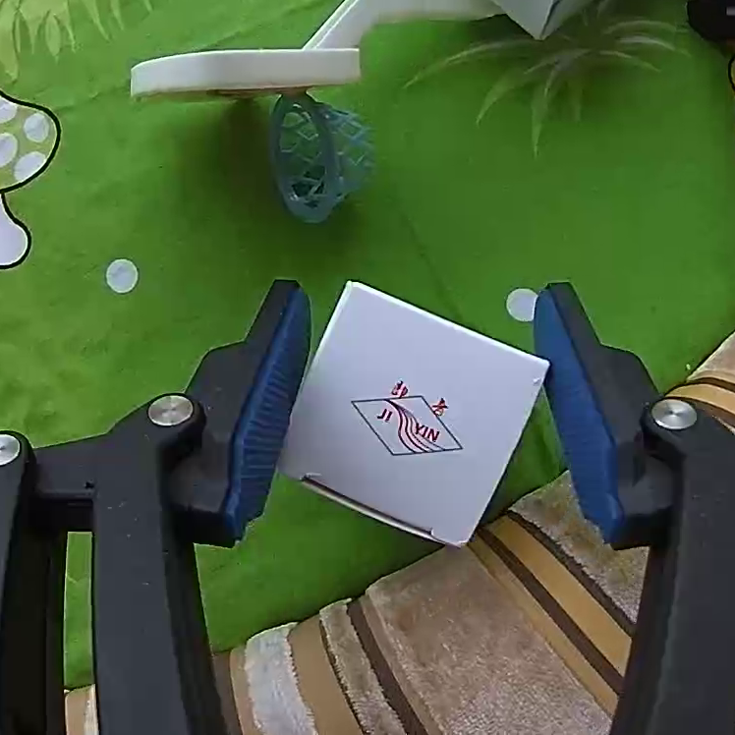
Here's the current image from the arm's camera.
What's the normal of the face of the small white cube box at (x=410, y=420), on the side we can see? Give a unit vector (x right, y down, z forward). (-0.05, -0.04, -1.00)
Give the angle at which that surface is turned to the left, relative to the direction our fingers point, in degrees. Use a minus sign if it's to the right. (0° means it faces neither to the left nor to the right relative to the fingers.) -2
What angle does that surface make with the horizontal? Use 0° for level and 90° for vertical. 6°
